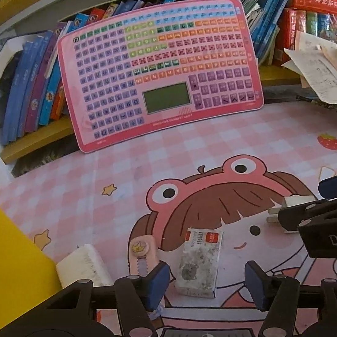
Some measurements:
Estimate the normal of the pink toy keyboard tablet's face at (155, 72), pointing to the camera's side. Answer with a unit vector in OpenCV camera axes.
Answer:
[0.04, 0.22, -0.97]
